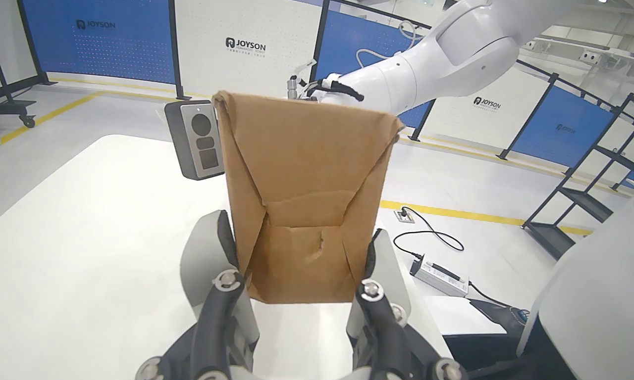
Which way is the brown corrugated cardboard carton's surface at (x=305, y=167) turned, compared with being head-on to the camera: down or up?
Down
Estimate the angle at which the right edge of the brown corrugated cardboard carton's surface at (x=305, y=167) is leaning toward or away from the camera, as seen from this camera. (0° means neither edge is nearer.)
Away by 5°
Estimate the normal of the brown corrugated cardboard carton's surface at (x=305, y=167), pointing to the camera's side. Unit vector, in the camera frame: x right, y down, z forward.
(0.12, 0.33, -0.93)
